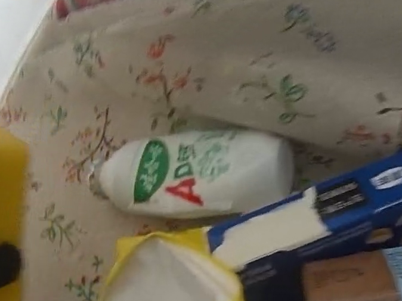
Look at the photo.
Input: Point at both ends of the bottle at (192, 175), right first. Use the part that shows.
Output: (294, 168) and (90, 185)
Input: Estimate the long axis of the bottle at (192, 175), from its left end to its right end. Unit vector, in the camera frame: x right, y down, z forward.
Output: x=0.89, y=-0.09, z=-0.45
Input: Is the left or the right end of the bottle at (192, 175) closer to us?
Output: The right end
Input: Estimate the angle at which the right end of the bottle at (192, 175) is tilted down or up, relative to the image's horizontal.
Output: 5 degrees up
